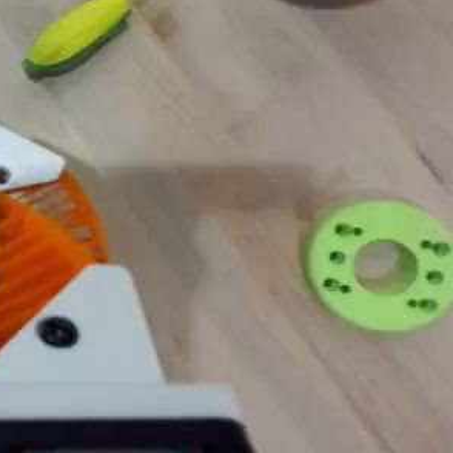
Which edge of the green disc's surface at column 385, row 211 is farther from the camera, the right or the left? The right edge
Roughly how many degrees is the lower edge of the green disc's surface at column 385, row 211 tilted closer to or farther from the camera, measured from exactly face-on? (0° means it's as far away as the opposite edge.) 6° farther from the camera
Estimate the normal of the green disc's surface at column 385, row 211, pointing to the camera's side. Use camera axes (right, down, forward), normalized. [0.16, 0.12, -0.98]
